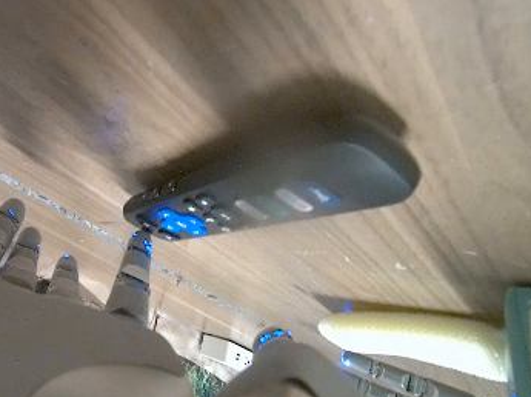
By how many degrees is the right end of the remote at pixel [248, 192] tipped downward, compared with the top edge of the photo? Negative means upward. -14
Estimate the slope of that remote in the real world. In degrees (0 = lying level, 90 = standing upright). 1 degree
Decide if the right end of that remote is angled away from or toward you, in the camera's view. Toward
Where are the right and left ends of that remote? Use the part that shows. [415, 150] and [125, 222]
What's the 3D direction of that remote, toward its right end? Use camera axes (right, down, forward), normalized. x=0.79, y=-0.17, z=-0.59
